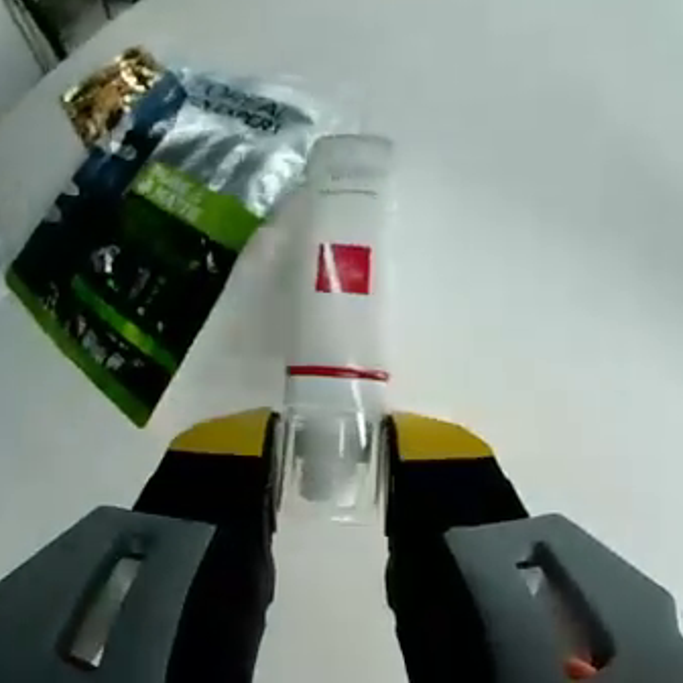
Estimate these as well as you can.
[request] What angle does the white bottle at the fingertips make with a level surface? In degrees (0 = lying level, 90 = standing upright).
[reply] 3°.
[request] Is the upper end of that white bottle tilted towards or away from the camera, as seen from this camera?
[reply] Away from the camera.
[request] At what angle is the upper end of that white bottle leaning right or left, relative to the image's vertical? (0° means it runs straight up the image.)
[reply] Right by 3°.
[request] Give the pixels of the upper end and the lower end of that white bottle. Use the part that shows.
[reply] (348, 135) and (327, 518)
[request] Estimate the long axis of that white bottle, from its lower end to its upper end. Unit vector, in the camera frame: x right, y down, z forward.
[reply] (0.05, -0.96, 0.26)
